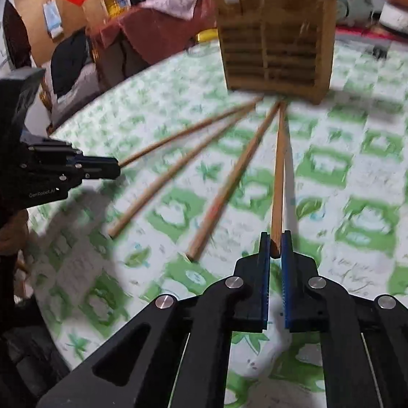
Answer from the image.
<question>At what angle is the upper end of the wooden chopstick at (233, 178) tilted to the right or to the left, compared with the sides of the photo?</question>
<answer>30° right.</answer>
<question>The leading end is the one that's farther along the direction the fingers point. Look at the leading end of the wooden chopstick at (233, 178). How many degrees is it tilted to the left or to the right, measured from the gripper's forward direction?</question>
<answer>21° right.</answer>
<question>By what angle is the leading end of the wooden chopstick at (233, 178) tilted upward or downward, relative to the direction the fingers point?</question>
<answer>35° up.</answer>
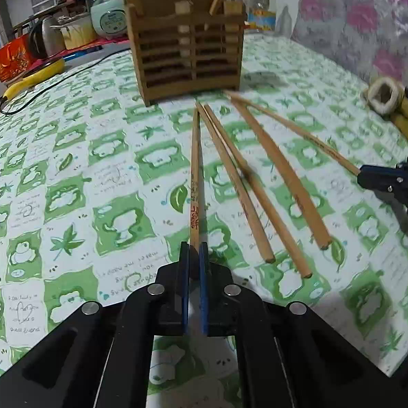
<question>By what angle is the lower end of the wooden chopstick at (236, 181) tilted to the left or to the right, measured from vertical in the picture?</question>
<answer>25° right.</answer>
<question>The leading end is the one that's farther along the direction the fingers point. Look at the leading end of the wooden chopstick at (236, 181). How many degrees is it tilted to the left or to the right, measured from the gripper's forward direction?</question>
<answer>15° left.</answer>
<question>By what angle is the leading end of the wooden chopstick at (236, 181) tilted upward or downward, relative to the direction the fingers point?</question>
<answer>37° up.</answer>
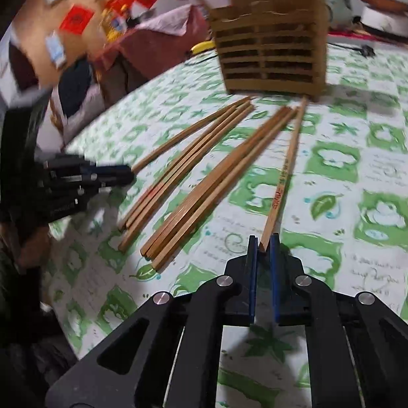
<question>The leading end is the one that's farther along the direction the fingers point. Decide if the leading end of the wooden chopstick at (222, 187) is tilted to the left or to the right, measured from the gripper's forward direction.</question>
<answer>Right.</answer>
